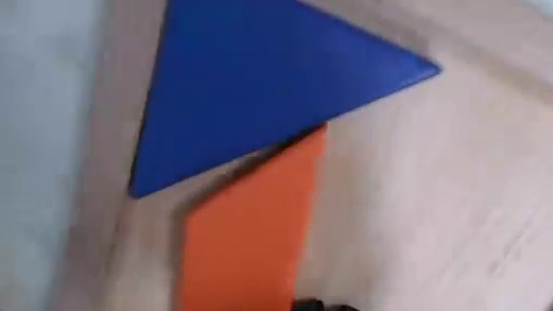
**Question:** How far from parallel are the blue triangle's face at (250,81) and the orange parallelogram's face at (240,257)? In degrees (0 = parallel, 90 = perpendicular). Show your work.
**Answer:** Normal (right, down, forward): x=-0.16, y=0.26, z=-0.95
Other normal: x=-0.16, y=0.28, z=-0.95
Result: 1 deg.

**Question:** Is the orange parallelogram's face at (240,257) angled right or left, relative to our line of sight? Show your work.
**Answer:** Normal (right, down, forward): x=-0.16, y=0.28, z=-0.95
Result: Left.

